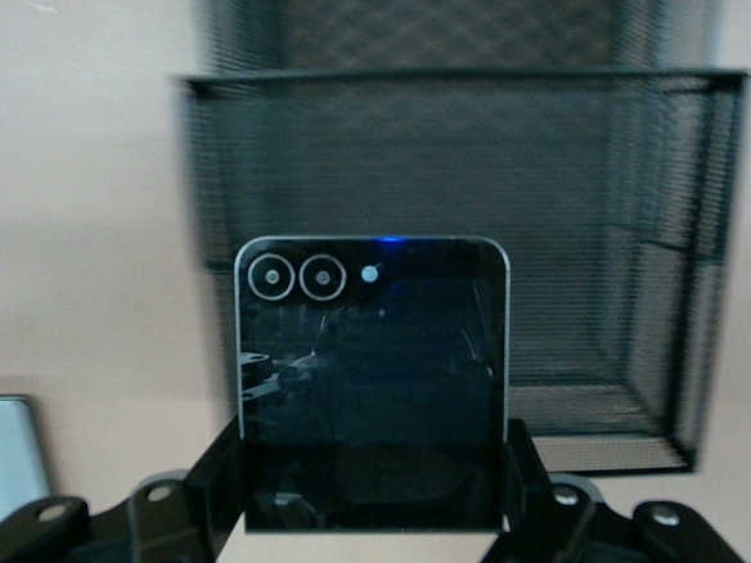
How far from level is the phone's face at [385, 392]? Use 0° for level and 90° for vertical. 8°.
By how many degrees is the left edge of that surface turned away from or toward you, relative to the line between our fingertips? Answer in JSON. {"direction": "toward", "degrees": 1}
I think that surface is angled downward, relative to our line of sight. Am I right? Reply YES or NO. YES
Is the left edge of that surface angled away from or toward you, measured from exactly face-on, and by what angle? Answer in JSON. {"direction": "away", "degrees": 2}
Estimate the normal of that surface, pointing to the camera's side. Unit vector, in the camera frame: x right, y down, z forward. x=-0.05, y=0.15, z=-0.99
